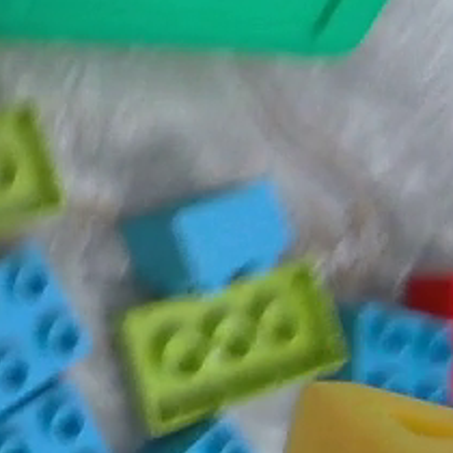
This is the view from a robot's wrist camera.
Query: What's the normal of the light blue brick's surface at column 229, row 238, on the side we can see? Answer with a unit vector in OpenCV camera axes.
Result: (0.53, -0.10, -0.84)
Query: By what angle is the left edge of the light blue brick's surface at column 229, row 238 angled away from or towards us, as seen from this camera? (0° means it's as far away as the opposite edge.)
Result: Towards us by 33 degrees
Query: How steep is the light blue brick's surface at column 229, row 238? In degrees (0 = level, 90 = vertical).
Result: 2 degrees
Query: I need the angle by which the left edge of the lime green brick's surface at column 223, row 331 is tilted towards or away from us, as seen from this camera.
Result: Towards us by 31 degrees
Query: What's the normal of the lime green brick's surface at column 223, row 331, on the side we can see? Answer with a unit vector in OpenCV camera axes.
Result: (0.51, -0.10, -0.85)
